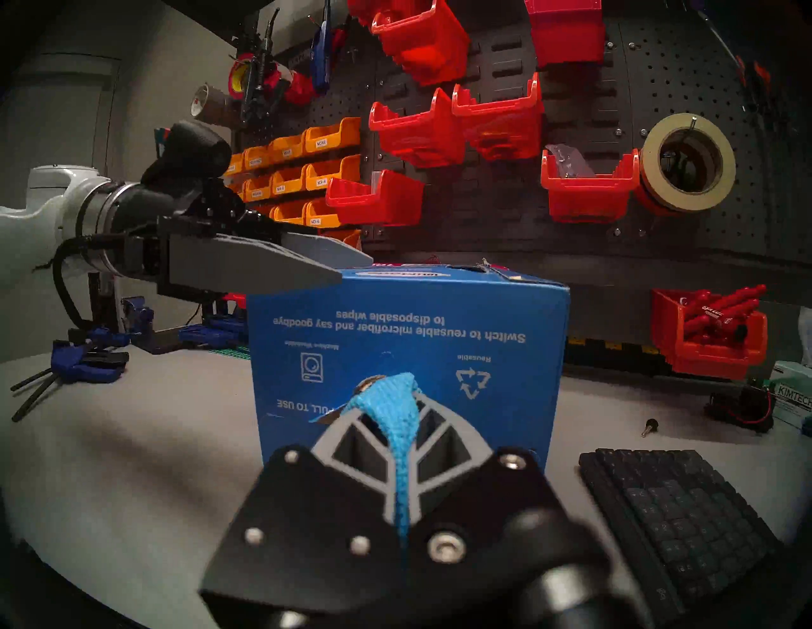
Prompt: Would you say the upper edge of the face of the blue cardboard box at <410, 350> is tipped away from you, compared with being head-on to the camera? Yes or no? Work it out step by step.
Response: Normal (right, down, forward): [-0.28, 0.17, -0.95]
Result: no

